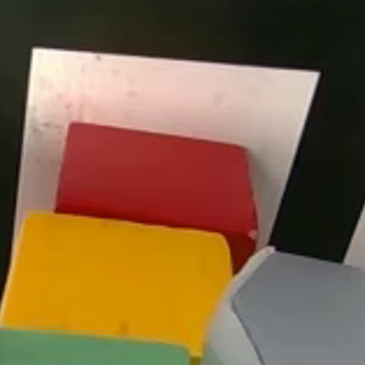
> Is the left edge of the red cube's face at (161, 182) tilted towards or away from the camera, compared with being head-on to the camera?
Towards the camera
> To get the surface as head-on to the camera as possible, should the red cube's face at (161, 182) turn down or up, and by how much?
Turn it down by 63 deg
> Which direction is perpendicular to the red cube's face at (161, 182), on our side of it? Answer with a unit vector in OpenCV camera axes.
x=0.18, y=-0.87, z=-0.45
